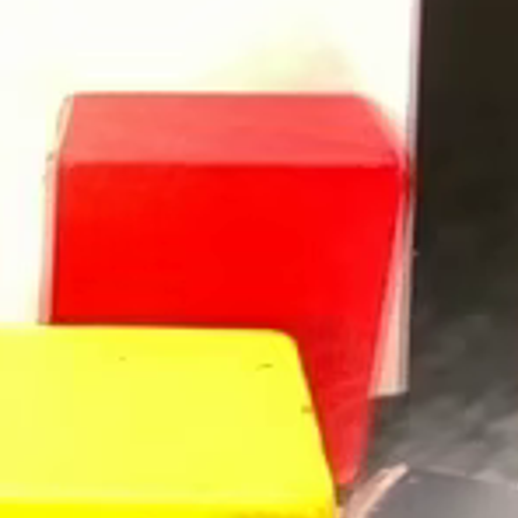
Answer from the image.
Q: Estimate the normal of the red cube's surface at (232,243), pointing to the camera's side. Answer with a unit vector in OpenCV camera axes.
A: [0.10, 0.26, -0.96]
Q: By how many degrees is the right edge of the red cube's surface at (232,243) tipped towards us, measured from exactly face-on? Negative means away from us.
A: -5
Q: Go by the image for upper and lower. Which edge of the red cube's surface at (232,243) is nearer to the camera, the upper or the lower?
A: The upper edge
